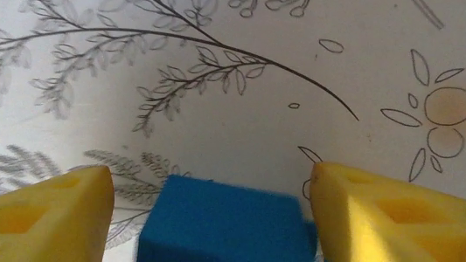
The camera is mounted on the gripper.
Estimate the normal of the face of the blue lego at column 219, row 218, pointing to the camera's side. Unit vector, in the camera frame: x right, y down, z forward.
[0.11, -0.94, -0.31]
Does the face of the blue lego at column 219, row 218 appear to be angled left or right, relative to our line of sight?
Right
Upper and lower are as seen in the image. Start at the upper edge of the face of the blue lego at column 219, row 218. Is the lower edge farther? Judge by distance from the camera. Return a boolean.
False
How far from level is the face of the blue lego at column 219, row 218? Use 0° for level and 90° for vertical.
90°
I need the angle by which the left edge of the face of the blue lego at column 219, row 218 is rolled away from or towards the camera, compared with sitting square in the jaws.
6° towards
